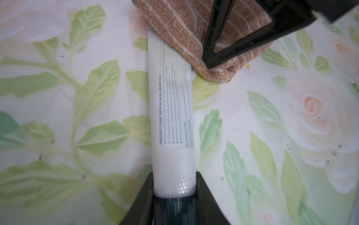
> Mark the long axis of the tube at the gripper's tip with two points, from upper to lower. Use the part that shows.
(163, 29) and (179, 197)
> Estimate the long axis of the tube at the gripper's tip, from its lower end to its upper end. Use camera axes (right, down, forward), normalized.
[-0.12, -0.91, 0.41]
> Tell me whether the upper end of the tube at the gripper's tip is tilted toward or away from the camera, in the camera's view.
Away
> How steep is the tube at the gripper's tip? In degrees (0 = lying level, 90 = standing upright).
8°
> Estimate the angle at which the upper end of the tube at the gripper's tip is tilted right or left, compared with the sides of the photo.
5° left
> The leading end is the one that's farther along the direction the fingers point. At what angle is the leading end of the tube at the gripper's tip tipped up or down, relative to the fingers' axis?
38° up
